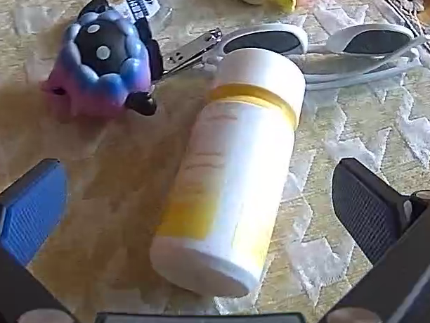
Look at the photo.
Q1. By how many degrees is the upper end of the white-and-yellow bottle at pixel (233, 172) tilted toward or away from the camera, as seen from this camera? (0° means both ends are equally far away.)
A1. away by 30 degrees

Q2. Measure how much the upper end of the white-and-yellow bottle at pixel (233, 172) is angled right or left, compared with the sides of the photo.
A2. right by 15 degrees

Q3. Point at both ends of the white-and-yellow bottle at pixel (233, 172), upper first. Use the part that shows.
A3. (266, 50) and (198, 293)

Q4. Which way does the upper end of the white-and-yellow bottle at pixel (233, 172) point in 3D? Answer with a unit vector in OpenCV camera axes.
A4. x=0.25, y=-0.84, z=0.49

